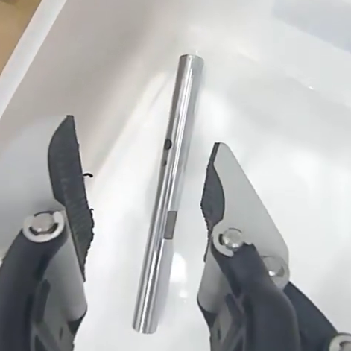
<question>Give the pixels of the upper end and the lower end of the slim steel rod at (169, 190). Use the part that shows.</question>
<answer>(190, 54) and (145, 334)</answer>
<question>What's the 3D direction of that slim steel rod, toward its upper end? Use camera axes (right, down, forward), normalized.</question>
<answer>x=0.16, y=-0.99, z=-0.04</answer>
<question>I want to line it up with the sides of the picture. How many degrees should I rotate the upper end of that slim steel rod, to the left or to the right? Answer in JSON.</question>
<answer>{"turn": "left", "degrees": 9}</answer>
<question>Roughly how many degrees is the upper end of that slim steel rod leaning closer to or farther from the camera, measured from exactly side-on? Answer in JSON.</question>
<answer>{"direction": "closer", "degrees": 6}</answer>
